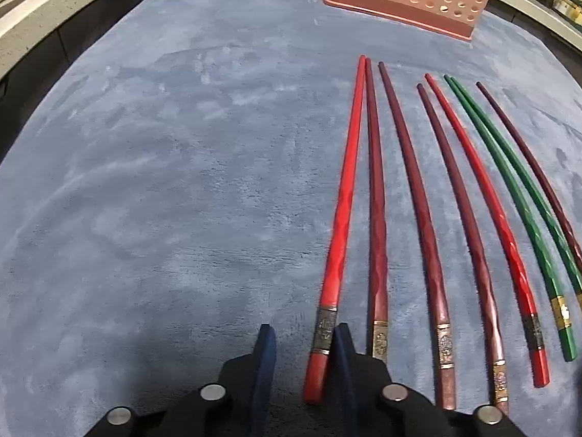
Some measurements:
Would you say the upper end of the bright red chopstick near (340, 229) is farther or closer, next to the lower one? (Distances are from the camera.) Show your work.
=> Ends: upper (362, 55); lower (310, 403)
Axis, lower to upper (right, down, forward): (0.20, -0.84, 0.51)
Result: Farther
